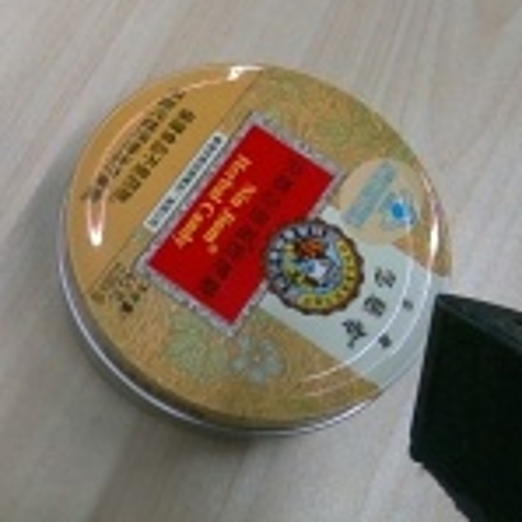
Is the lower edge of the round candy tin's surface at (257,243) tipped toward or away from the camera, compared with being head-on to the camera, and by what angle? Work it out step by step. Normal (right, down, forward): (0.29, -0.36, -0.89)
Result: 24 degrees toward
